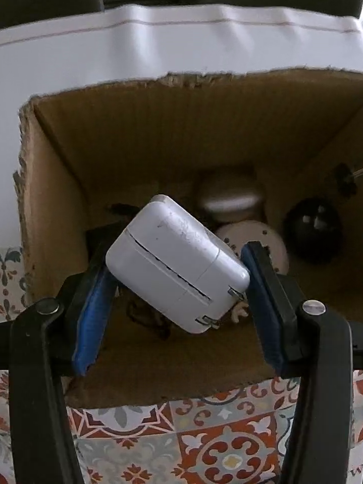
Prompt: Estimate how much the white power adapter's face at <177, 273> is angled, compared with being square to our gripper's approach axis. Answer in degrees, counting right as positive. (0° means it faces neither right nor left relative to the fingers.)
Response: -3

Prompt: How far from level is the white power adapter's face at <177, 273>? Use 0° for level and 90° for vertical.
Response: 25°

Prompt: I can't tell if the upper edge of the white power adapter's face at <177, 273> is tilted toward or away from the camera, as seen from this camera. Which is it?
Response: Toward

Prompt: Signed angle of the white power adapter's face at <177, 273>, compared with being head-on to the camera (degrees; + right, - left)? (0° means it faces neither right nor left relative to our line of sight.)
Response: -3

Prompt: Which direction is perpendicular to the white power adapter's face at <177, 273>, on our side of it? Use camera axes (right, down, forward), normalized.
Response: x=-0.04, y=0.28, z=-0.96

